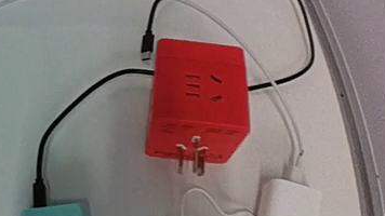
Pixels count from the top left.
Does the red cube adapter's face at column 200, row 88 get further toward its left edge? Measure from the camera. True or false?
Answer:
false
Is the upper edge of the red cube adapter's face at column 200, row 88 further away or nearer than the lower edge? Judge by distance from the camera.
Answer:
further away
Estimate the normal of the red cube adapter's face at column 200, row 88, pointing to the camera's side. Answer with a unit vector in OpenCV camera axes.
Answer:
(0.18, -0.46, -0.87)
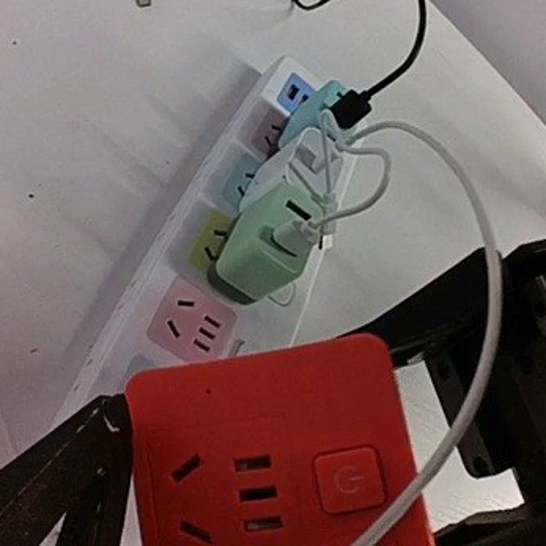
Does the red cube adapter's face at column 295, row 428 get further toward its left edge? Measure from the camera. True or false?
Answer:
true
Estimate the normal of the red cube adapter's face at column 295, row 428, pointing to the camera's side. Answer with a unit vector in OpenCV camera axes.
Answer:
(-0.20, -0.37, -0.91)
